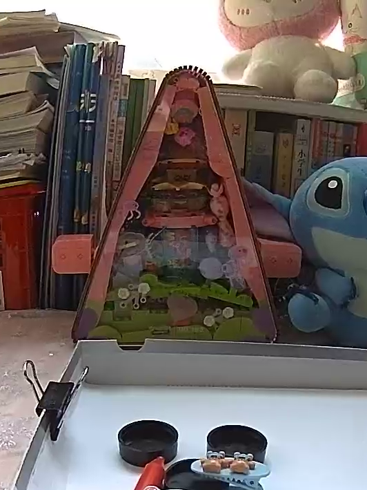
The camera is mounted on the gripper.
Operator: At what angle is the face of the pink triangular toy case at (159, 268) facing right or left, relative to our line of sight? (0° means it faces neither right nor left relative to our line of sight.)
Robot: 1° right
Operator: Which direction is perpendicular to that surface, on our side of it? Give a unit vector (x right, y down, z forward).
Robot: [0.06, -0.02, -1.00]
